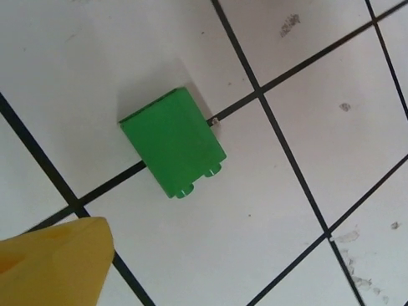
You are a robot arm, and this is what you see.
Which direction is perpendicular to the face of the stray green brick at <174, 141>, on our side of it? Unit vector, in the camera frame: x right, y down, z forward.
(0.24, 0.13, -0.96)
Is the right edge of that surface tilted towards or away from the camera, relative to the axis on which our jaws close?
Away from the camera.
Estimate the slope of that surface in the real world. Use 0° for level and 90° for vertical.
5°.
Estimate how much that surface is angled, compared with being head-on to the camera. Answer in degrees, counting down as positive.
6
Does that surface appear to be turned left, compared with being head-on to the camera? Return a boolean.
False
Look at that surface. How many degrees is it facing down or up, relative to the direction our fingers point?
Up by 25°.
